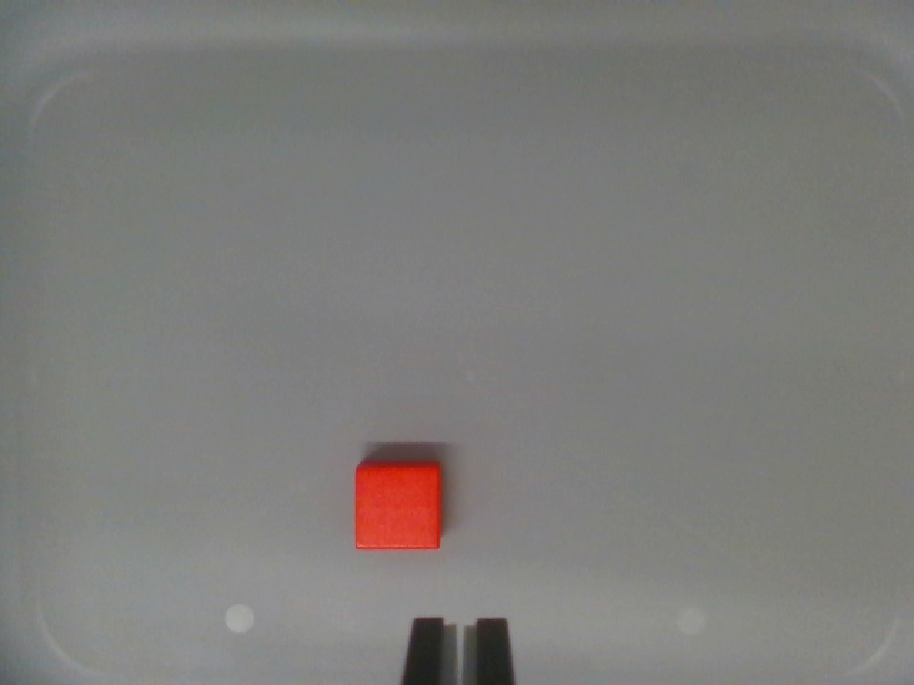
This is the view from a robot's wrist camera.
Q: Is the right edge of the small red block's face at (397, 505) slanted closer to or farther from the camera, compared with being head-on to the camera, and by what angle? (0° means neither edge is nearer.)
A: 5 degrees closer
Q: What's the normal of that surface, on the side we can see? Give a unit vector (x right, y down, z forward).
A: [-0.02, 0.02, -1.00]
